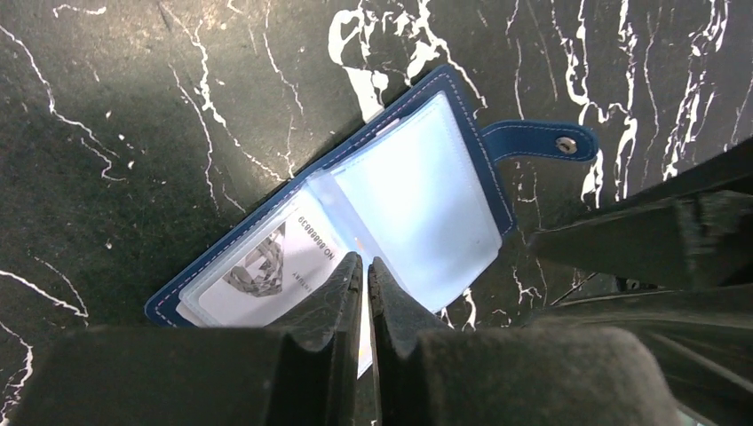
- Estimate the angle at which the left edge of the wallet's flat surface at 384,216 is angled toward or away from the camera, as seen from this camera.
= 29 degrees toward the camera
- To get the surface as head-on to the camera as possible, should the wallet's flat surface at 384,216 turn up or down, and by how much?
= turn it 19 degrees up
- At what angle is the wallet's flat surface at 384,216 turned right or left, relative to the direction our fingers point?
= 30 degrees right
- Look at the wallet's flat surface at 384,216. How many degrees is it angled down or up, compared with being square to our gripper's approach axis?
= 32 degrees up
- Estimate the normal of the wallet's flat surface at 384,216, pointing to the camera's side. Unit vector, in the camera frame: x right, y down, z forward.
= x=0.46, y=0.28, z=-0.85
